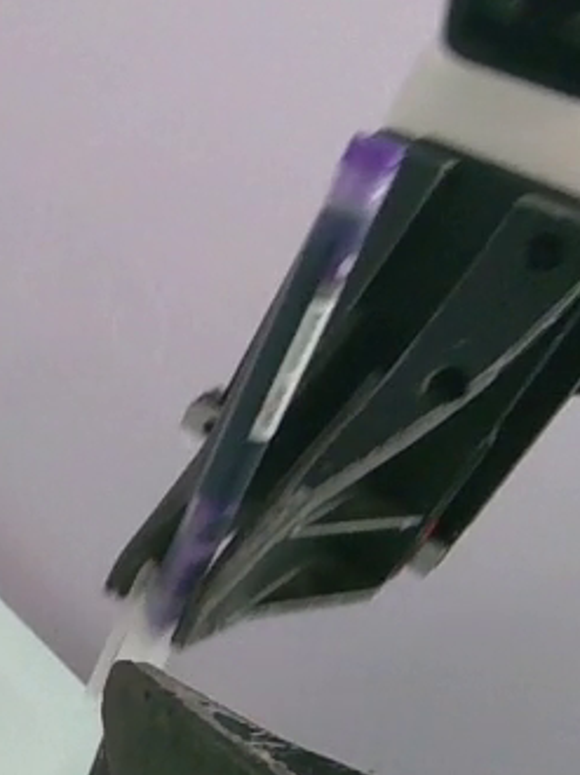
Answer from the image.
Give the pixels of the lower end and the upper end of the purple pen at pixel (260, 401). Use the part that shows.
(151, 633) and (384, 133)
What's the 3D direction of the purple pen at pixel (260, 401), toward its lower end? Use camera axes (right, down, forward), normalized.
[-0.36, 0.86, 0.35]
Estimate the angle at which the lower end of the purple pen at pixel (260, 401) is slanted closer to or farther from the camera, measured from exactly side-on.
farther from the camera by 23°
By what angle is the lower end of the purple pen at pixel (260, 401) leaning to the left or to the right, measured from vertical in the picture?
to the left by 25°
